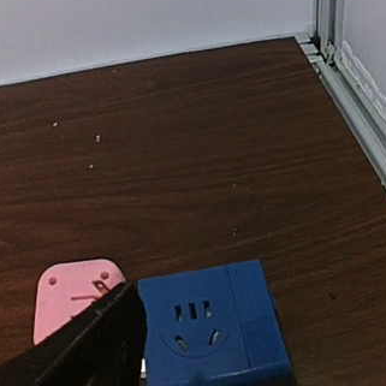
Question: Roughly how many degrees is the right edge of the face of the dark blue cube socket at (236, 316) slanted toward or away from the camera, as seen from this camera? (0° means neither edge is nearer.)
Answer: 8° toward the camera

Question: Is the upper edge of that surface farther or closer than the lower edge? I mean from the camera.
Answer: farther

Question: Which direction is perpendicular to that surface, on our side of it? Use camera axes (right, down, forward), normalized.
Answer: x=-0.17, y=-0.66, z=-0.73

